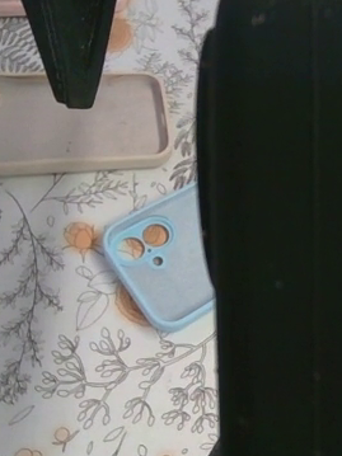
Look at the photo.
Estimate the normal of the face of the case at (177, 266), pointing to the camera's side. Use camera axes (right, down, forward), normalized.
x=0.06, y=-0.49, z=-0.87
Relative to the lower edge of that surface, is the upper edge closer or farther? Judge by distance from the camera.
farther
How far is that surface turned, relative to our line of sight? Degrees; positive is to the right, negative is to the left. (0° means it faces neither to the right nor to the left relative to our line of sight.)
4
